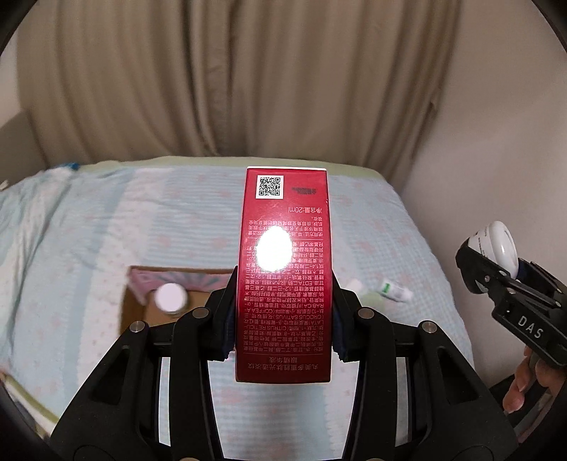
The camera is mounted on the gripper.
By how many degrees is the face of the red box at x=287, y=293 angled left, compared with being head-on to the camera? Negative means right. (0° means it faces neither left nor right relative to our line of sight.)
-2

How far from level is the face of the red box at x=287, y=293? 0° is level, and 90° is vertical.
28 deg.

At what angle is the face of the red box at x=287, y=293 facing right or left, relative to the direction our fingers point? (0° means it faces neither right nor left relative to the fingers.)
0 deg.

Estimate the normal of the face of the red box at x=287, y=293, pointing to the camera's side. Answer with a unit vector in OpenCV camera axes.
(0.01, -0.25, -0.97)

